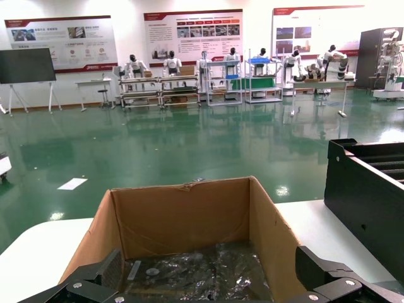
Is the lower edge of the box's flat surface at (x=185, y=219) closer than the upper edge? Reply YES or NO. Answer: NO
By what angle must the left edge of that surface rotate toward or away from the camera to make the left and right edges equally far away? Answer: Turn it 1 degree away from the camera
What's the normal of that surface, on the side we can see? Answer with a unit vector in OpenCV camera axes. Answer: [0.08, 0.34, -0.94]
